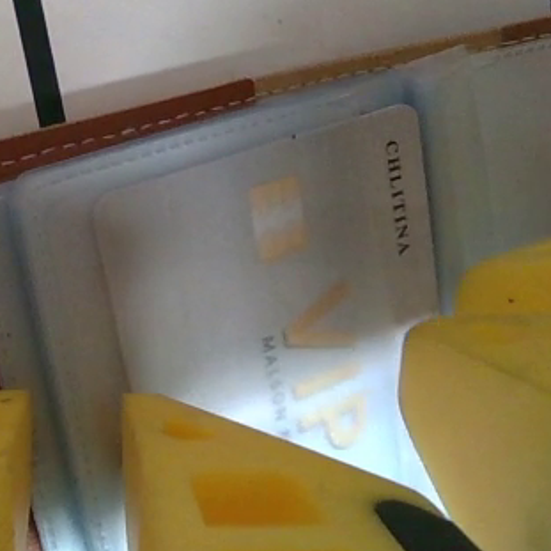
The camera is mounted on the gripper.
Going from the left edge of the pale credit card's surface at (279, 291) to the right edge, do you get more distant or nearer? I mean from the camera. More distant
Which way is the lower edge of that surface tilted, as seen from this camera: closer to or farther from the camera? Farther from the camera
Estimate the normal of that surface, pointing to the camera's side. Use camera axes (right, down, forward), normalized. [0.60, 0.21, -0.77]
